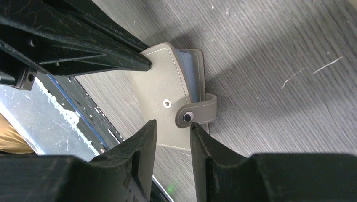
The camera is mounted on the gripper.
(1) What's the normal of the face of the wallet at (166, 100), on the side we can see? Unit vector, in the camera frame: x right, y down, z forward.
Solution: x=-0.55, y=0.43, z=-0.72
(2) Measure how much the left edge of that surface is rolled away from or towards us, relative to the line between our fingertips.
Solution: 34 degrees away
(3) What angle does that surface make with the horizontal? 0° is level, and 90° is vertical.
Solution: 4 degrees
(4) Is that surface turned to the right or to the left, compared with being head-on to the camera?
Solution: Left
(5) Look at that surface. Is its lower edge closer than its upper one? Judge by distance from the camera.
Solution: No
